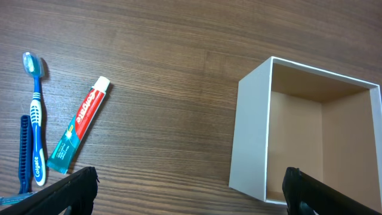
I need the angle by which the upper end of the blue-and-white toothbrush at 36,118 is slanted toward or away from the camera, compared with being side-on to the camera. Away from the camera by 13°
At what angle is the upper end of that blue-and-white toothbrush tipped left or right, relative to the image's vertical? Left by 2°
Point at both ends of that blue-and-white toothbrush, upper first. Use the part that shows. 34,52 and 39,186
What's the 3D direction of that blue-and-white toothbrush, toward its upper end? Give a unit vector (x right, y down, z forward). (-0.18, -0.97, 0.18)
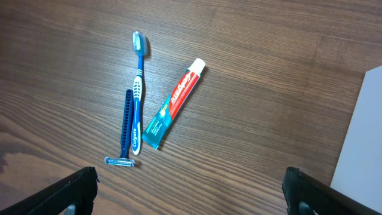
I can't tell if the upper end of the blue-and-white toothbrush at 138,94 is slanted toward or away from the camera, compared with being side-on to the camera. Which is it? Away from the camera
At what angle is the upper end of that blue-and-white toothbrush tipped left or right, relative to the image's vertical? Right by 3°
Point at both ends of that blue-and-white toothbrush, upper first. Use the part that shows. 141,31 and 134,154
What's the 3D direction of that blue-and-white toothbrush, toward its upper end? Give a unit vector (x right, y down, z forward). (0.02, -0.99, 0.15)
